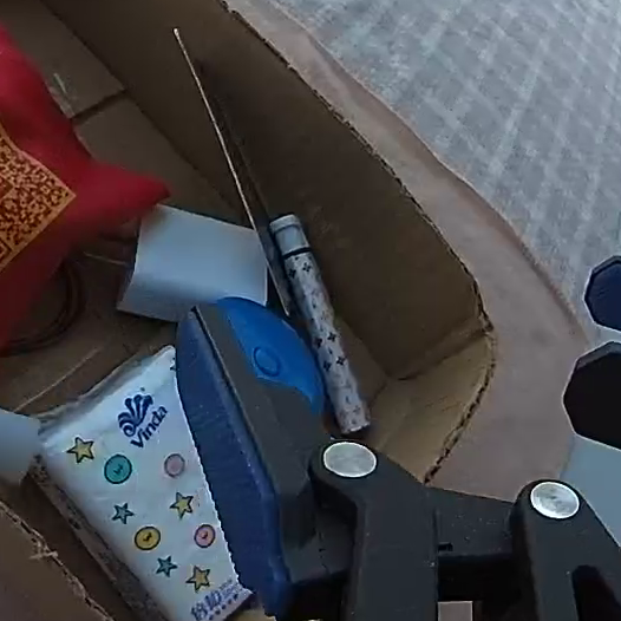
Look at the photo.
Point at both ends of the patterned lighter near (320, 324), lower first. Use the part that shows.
(357, 432) and (280, 216)
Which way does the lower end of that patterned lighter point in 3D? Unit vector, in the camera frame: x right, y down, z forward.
(0.36, 0.93, -0.07)
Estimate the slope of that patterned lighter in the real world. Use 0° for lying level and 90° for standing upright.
7°
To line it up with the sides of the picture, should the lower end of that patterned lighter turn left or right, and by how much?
turn it 20° left
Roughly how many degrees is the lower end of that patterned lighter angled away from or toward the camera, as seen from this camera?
3° toward
